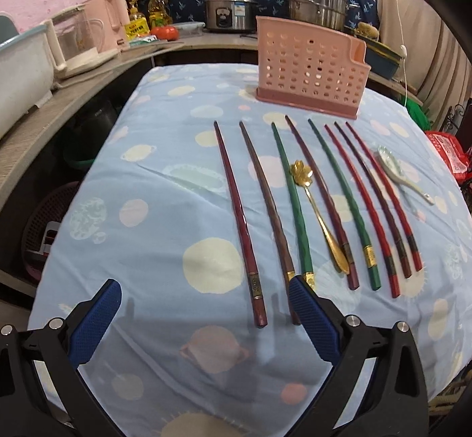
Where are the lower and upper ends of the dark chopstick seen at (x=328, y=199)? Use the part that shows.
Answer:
(x=356, y=289) and (x=285, y=115)
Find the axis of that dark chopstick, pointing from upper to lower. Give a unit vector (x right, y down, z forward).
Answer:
(0.10, 0.84, -0.53)
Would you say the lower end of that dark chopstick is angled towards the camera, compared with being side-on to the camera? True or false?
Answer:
True.
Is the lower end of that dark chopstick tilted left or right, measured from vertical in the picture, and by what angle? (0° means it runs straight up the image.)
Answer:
22° right.
